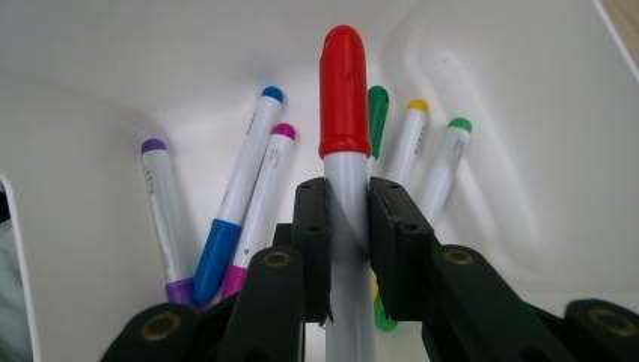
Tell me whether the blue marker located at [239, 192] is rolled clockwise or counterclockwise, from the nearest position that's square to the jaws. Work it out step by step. Ends: upper [275, 87]; lower [201, 304]
Axis, lower to upper (right, down, forward): [0.27, -0.94, 0.22]
Fingers: [-0.01, -0.31, 0.95]
Result: clockwise
